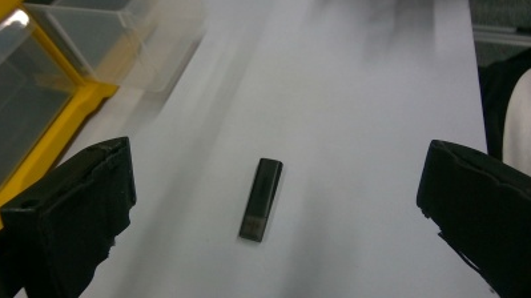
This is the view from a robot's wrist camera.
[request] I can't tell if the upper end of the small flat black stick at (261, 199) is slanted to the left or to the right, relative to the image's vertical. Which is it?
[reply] right
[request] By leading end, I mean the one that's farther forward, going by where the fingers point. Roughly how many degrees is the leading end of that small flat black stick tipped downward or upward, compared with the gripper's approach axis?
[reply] 43° up
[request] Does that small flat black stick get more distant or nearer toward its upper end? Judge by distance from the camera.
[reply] more distant
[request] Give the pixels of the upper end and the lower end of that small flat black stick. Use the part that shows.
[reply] (273, 159) and (249, 240)
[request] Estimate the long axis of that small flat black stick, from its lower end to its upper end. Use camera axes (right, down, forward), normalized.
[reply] [0.28, -0.84, 0.46]
